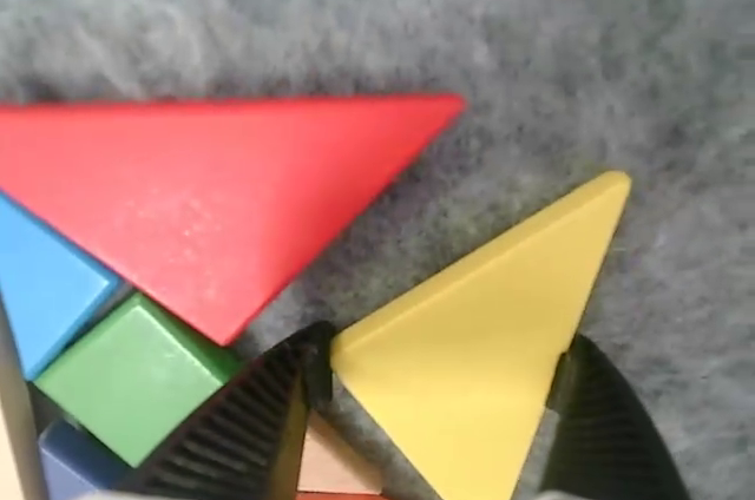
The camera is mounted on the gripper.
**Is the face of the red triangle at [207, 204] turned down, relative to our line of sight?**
yes

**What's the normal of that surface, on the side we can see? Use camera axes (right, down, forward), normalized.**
(-0.04, 0.40, -0.92)

